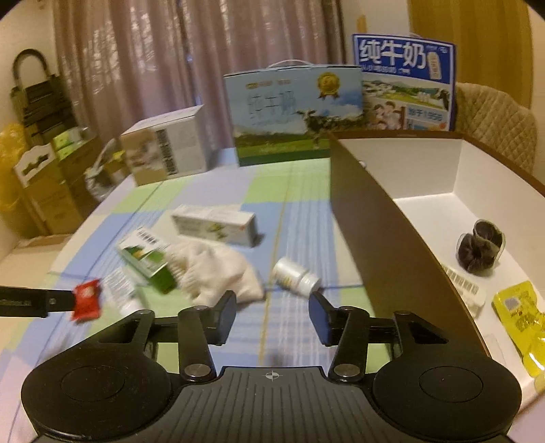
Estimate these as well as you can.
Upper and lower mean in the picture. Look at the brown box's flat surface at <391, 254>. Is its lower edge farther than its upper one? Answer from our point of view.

yes

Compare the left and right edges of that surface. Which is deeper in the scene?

left

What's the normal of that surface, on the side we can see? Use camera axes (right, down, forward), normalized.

[-0.99, 0.15, 0.03]

